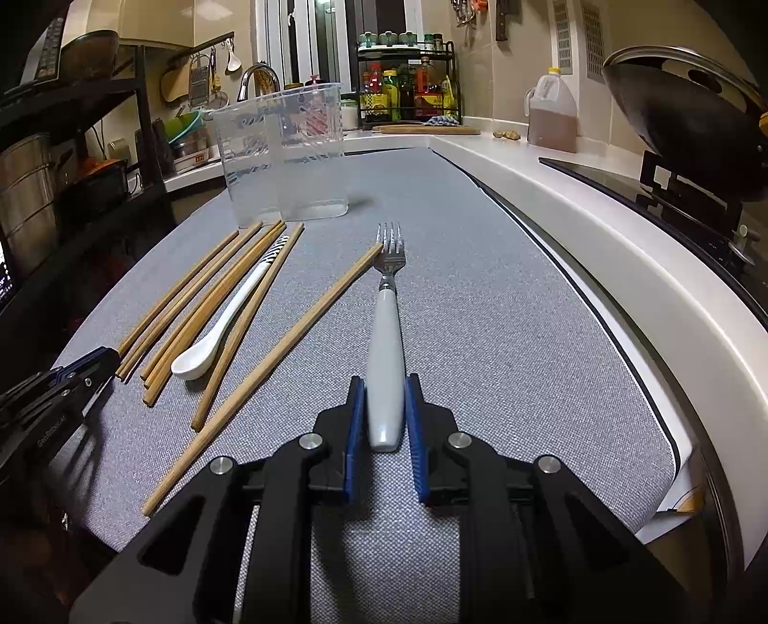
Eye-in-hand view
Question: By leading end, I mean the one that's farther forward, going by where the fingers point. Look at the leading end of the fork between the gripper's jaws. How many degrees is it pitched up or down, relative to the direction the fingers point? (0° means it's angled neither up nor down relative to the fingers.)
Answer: 21° up.

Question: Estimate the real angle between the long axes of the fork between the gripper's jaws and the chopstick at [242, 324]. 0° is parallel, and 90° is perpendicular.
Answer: 3°.

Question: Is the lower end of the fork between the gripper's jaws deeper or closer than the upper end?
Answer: Closer.

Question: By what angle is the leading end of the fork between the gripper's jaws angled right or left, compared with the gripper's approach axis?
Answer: 2° right.

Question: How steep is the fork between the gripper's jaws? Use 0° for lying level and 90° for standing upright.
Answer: 4°.

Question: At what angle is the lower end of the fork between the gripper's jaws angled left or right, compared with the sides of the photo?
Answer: 2° left.

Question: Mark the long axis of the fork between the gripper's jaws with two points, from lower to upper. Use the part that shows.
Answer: [383, 452] and [390, 223]

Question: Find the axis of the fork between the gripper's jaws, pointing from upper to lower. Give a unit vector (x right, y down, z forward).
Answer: (-0.03, 0.58, -0.81)

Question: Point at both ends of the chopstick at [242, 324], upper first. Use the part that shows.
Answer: [303, 224] and [194, 430]

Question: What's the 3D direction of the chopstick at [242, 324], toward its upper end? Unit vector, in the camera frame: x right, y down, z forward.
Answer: (0.01, -0.62, 0.78)

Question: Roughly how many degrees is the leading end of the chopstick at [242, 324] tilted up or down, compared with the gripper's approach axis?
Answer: 24° up.

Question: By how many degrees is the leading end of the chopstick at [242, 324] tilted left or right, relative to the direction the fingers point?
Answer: 1° right.

